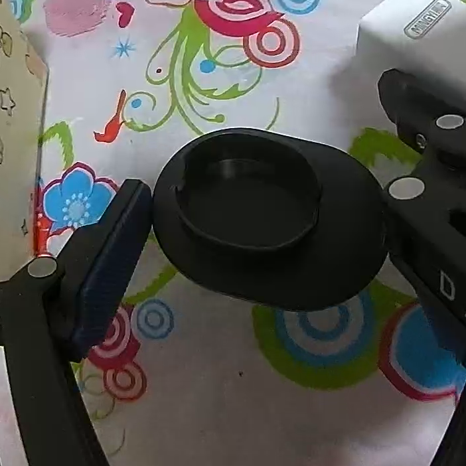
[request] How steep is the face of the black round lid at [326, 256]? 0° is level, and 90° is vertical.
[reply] 5°.
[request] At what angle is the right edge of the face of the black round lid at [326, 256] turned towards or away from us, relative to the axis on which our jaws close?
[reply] 0°.
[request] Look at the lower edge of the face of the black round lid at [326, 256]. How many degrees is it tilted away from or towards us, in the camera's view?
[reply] 13° towards.
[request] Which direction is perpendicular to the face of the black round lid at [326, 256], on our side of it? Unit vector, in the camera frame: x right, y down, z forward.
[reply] [-0.06, -0.28, -0.96]
